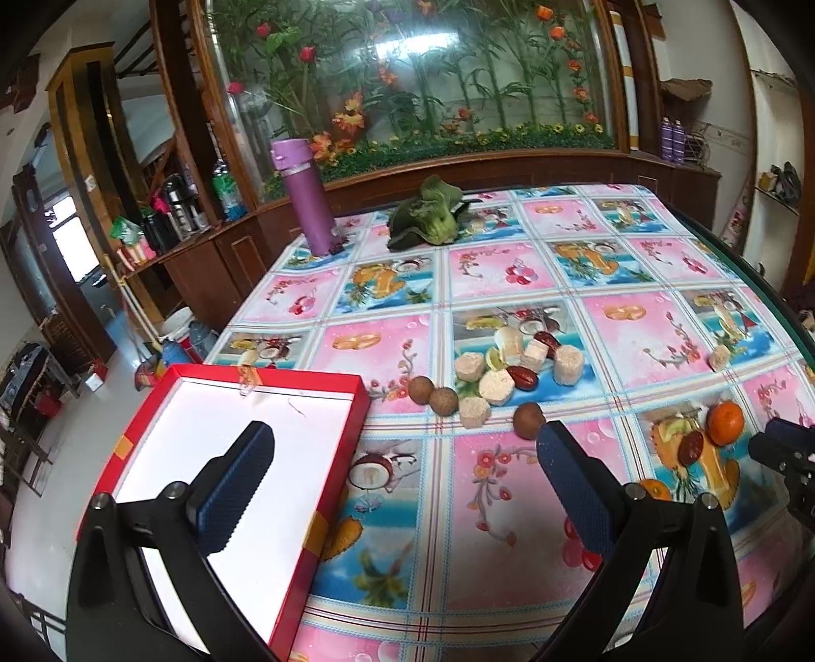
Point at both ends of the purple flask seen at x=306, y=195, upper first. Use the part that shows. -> x=287, y=136 and x=328, y=255
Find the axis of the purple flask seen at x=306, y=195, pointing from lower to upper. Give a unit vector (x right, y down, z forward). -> (-0.20, -0.75, -0.63)
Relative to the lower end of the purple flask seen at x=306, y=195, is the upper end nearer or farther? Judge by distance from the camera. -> Nearer
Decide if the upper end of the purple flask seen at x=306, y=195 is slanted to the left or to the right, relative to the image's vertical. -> Left
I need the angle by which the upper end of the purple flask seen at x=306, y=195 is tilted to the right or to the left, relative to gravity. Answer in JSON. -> {"direction": "none", "degrees": 0}
